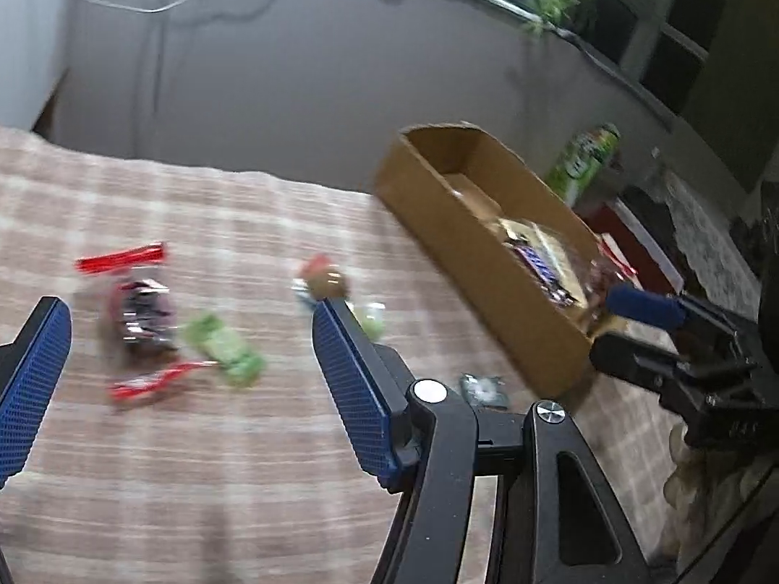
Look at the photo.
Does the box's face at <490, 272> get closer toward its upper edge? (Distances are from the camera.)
yes

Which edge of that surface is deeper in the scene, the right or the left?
left

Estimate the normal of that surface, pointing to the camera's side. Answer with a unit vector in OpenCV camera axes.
[-0.71, 0.35, -0.61]

